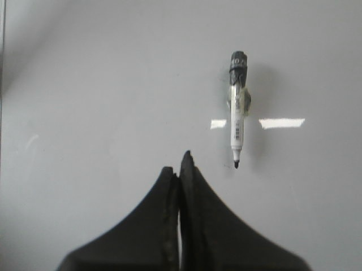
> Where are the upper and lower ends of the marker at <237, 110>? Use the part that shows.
<239, 51> and <236, 168>
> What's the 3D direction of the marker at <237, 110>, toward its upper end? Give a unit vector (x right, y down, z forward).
(0.01, -1.00, -0.09)
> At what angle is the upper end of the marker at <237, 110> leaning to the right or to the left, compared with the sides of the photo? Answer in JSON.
{"direction": "right", "degrees": 1}
